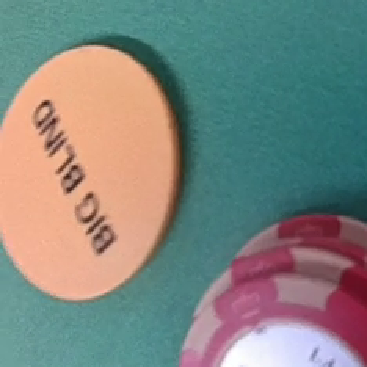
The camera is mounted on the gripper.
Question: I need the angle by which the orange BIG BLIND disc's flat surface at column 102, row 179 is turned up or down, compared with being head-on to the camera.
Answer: 3° up.

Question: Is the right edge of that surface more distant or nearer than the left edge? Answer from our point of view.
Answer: Nearer.

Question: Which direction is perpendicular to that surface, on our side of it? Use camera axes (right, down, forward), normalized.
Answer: [-0.48, -0.04, -0.88]

